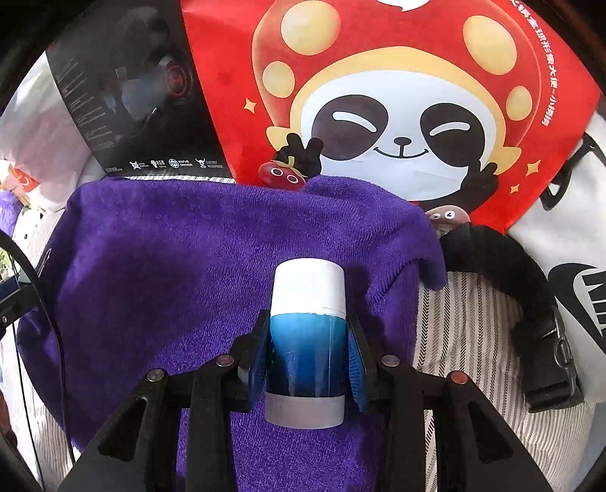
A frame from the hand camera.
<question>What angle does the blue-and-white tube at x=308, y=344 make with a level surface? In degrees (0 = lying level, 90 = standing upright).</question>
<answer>5 degrees</answer>
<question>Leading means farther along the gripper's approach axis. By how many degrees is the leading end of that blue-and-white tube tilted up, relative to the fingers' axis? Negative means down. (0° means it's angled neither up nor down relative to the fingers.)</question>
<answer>53</answer>
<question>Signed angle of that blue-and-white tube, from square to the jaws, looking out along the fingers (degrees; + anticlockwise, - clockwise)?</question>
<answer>-3</answer>
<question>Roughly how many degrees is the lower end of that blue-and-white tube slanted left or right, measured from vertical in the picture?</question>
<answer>2 degrees left</answer>
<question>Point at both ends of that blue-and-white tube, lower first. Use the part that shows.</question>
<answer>x=304, y=428 and x=311, y=258</answer>
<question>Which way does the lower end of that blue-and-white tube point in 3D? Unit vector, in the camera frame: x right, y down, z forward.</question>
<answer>(-0.05, 0.91, -0.41)</answer>
